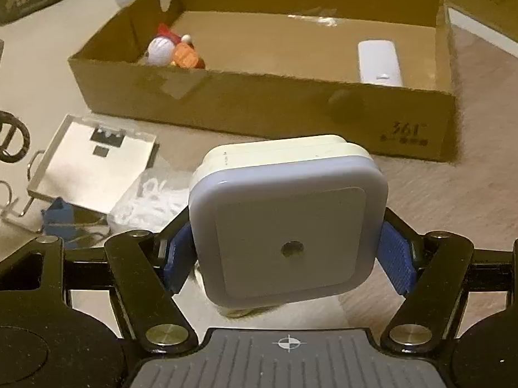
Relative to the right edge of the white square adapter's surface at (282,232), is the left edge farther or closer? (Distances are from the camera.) closer
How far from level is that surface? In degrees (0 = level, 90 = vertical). 76 degrees
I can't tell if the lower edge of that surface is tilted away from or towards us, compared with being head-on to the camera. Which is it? away from us
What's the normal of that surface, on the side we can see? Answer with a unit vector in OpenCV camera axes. [0.10, 0.61, -0.79]
